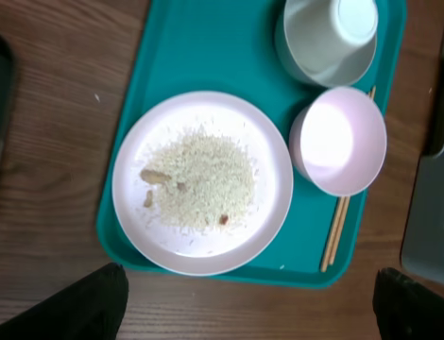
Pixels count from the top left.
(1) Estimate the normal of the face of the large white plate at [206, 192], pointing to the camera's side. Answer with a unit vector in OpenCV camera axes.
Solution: x=0.28, y=0.11, z=-0.95
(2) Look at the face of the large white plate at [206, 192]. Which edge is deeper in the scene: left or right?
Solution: right
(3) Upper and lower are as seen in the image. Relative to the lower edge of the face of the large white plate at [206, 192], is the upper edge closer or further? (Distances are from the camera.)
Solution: closer
